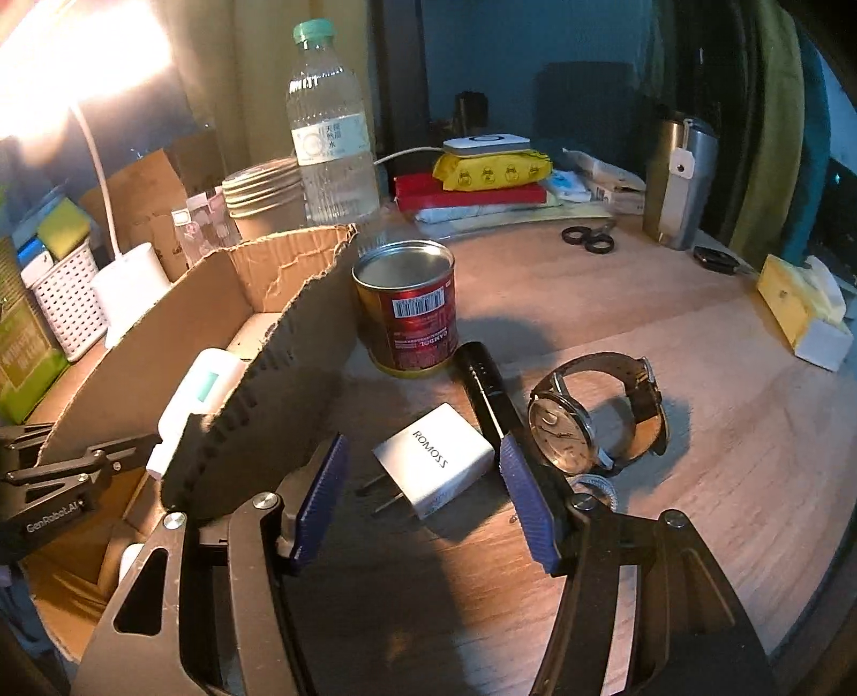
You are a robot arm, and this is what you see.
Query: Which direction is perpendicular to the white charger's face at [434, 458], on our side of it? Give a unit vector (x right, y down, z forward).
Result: [-0.11, -0.74, -0.66]
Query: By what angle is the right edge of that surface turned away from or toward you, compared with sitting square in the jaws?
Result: 7° toward.
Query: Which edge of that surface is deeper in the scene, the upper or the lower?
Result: Upper.
